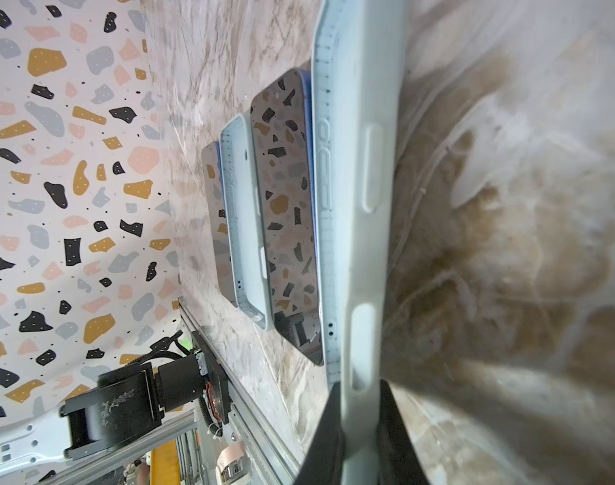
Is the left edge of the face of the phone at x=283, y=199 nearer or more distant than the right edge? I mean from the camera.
More distant.
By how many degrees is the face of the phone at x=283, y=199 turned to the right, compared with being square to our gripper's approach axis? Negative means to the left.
-45
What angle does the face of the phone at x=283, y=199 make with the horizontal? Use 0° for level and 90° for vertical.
6°.
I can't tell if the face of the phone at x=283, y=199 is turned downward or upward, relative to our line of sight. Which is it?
Downward.
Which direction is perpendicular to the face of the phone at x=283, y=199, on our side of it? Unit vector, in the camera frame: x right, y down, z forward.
[-0.81, 0.17, -0.56]
